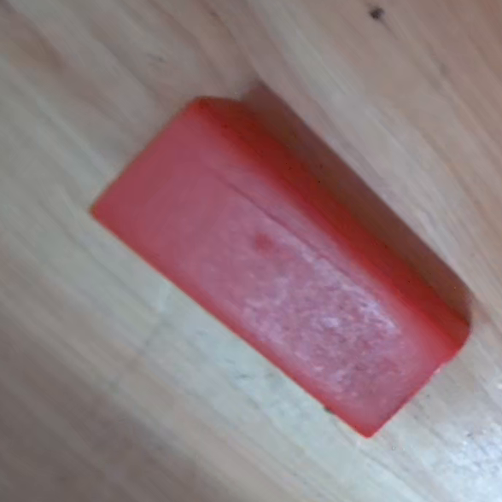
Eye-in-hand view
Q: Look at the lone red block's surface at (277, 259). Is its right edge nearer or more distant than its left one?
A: nearer
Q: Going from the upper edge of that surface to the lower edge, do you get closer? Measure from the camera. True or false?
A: false
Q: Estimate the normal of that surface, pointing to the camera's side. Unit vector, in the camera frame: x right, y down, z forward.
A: [-0.40, 0.18, -0.90]
